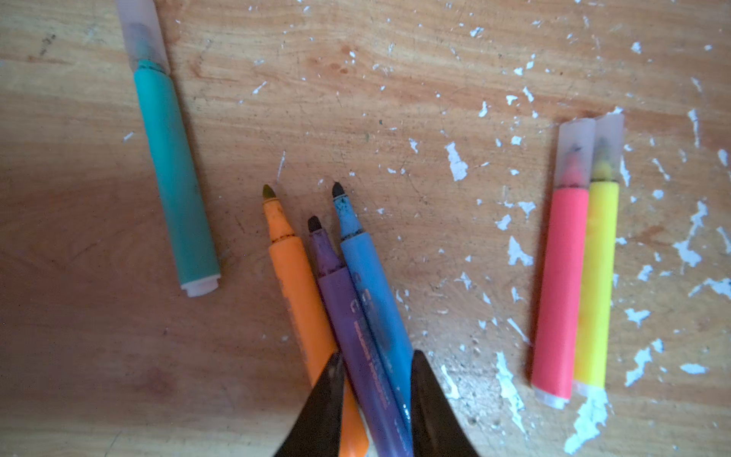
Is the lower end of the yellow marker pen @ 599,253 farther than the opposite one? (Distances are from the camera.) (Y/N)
N

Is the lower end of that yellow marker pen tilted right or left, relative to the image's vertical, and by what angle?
left by 5°

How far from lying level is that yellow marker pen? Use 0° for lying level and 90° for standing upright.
1°

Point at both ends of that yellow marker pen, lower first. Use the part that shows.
587,397 and 610,113

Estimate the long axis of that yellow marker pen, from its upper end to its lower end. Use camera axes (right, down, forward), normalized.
x=-0.21, y=0.97, z=-0.11

